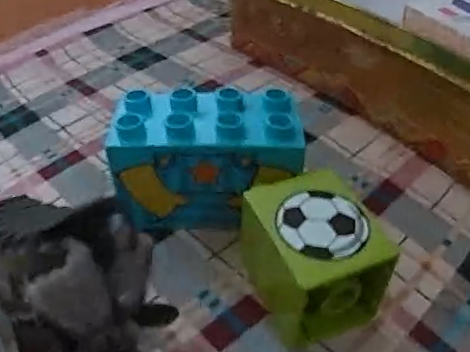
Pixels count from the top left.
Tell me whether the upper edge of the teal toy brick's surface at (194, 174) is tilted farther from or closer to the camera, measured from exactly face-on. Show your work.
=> Normal (right, down, forward): [0.00, 0.65, -0.76]
Result: closer
